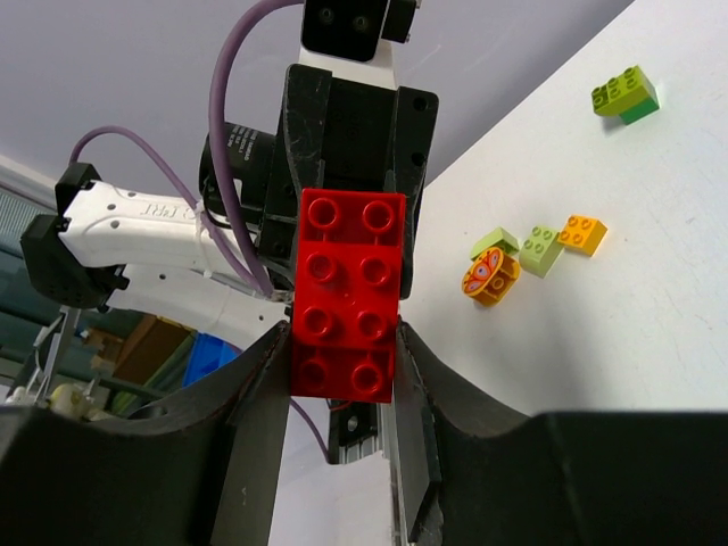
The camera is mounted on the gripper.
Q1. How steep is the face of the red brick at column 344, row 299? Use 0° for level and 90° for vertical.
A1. 62 degrees.

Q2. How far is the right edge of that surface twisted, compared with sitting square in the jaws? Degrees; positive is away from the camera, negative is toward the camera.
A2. 0

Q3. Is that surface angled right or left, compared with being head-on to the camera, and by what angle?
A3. 2 degrees left.

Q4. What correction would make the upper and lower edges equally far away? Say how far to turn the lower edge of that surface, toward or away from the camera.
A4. Turn it 3 degrees toward the camera.

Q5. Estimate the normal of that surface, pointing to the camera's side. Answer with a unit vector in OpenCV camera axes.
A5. x=0.01, y=0.00, z=-1.00

